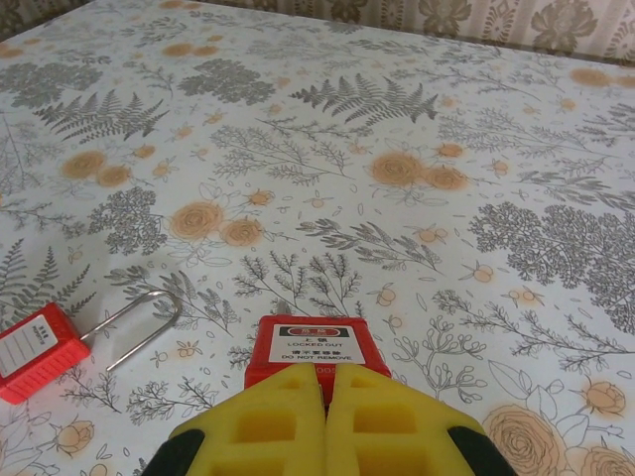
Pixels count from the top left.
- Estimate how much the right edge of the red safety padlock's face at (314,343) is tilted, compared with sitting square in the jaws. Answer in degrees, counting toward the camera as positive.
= -7
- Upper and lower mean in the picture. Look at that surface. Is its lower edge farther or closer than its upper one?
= Closer.
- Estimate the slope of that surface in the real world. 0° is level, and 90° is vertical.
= 41°.
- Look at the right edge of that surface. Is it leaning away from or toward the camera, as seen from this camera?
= Away.
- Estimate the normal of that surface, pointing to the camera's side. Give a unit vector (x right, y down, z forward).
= x=0.10, y=-0.98, z=-0.17
